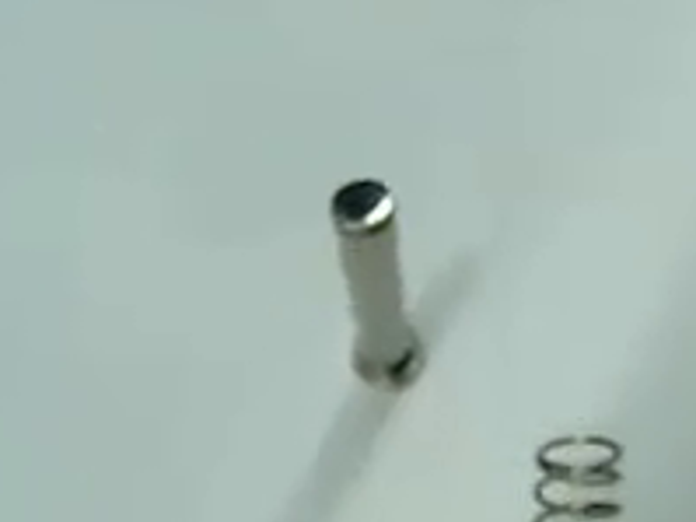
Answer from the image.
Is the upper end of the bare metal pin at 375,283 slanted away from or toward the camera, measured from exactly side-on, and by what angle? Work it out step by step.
Ends: upper 358,179; lower 394,387
Axis, lower to upper (right, down, forward): (-0.13, -0.60, -0.79)
Result: Toward the camera by 56°
